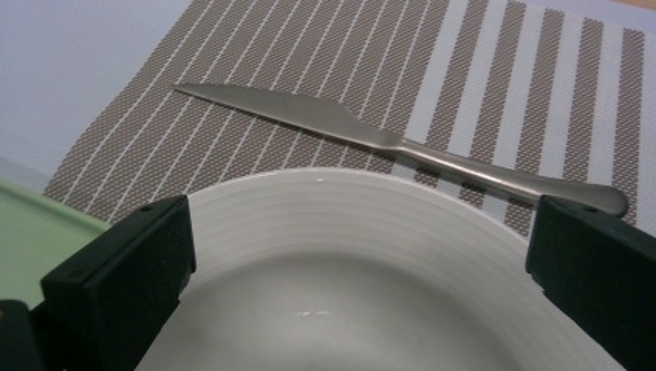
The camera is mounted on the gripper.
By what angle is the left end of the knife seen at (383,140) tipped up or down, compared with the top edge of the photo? Up by 18 deg.
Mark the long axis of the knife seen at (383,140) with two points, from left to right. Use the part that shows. (176,74) and (623,217)
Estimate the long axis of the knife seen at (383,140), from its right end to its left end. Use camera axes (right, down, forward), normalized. [-0.94, -0.33, 0.13]
